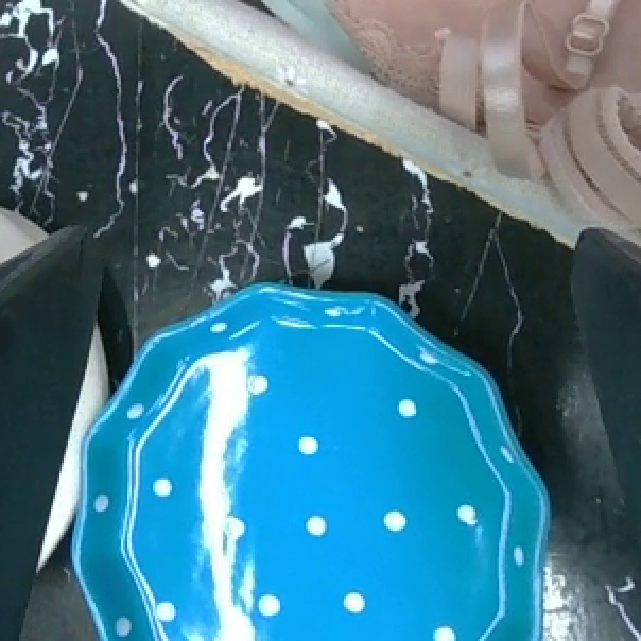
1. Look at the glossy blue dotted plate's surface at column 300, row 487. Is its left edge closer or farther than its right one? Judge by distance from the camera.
farther
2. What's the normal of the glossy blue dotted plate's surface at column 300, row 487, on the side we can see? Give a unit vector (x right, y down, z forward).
(-0.24, 0.07, -0.97)
